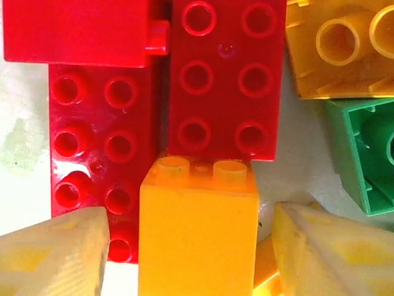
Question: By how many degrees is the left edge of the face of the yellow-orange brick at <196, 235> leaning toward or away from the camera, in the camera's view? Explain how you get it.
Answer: Normal (right, down, forward): x=-0.07, y=0.27, z=-0.96
Result: away by 5 degrees

